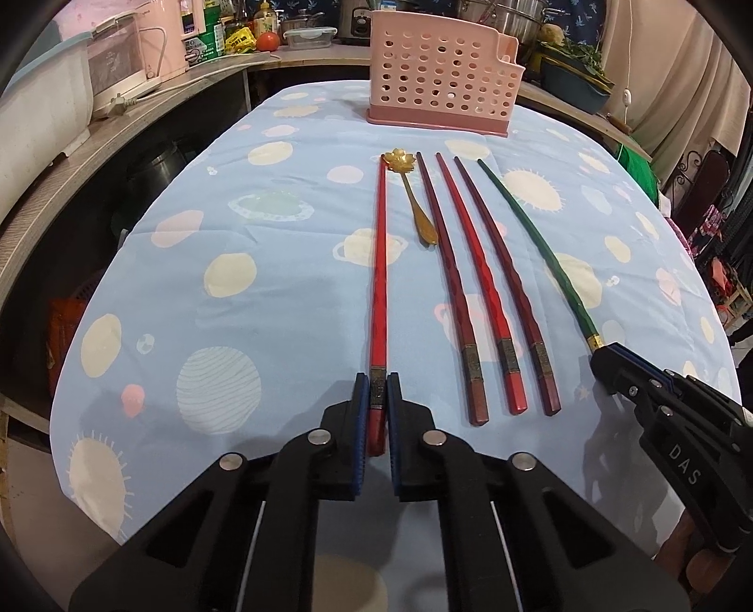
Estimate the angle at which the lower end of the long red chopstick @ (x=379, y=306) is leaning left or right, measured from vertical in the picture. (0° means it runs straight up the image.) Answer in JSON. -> {"direction": "left", "degrees": 1}
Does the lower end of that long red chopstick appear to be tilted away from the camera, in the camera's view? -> no
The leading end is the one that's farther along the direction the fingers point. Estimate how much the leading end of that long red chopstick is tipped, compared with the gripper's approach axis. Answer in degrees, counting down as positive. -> -41
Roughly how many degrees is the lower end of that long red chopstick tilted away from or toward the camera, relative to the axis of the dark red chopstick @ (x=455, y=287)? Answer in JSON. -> {"direction": "toward", "degrees": 1}
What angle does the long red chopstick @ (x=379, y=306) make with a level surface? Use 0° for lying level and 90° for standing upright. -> 1°
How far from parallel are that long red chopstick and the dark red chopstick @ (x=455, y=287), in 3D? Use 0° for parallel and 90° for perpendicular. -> 3°
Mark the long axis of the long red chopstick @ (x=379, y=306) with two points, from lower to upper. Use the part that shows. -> (x=376, y=456) and (x=382, y=156)
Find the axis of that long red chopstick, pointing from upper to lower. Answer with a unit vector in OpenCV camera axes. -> [-0.02, 0.83, -0.56]
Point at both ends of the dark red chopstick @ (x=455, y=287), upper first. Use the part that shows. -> (x=417, y=152) and (x=480, y=425)
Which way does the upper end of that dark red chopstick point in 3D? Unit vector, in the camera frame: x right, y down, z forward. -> [-0.03, -0.84, 0.54]
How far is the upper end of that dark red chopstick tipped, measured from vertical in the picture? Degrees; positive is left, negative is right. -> 13
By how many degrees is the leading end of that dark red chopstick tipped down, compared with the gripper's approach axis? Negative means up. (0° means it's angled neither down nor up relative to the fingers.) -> -41
